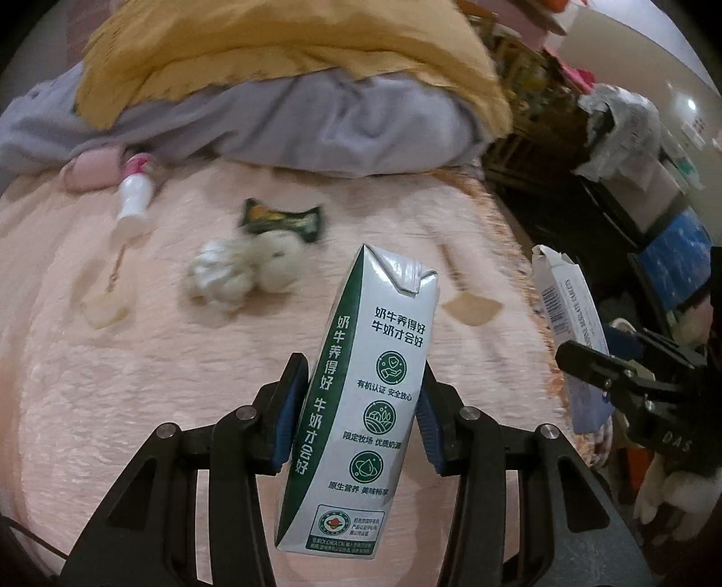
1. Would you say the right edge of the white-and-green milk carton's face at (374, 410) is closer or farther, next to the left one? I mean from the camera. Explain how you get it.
Normal (right, down, forward): [0.32, -0.33, -0.89]
Result: farther
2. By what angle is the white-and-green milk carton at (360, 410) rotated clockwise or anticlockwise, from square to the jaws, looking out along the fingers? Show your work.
Ends: upper (400, 252); lower (314, 560)
Axis, lower to upper (right, down, forward): [0.26, -0.87, 0.42]
Fingers: [-0.02, -0.26, 0.97]
Result: 19 degrees clockwise
